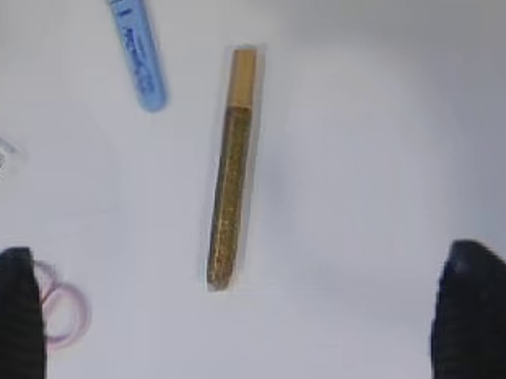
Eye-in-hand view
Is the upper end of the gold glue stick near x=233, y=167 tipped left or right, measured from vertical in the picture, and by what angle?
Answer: 6° right
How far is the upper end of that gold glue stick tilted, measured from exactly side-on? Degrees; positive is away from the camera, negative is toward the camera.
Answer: 2
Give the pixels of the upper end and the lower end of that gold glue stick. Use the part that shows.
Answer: x=247, y=47 and x=220, y=291
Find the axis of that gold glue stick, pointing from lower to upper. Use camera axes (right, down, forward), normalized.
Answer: (0.11, -0.99, 0.01)
